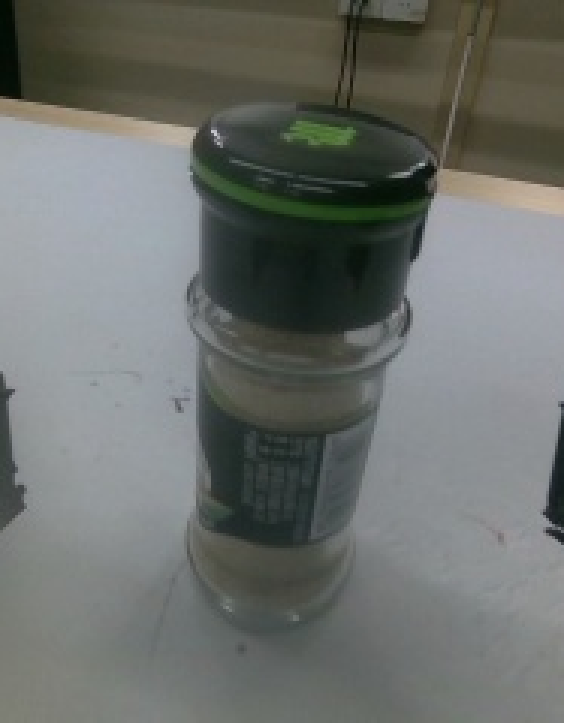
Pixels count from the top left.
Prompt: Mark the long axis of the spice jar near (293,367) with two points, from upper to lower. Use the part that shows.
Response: (321,106) and (263,627)

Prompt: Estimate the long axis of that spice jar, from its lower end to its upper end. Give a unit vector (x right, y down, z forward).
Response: [0.08, -0.83, -0.55]

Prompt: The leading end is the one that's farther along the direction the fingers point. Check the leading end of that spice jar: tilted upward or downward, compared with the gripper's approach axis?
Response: Down

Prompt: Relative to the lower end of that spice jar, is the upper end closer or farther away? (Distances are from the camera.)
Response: Closer

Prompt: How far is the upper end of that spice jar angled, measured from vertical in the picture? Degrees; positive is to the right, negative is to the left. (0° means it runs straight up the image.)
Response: 6

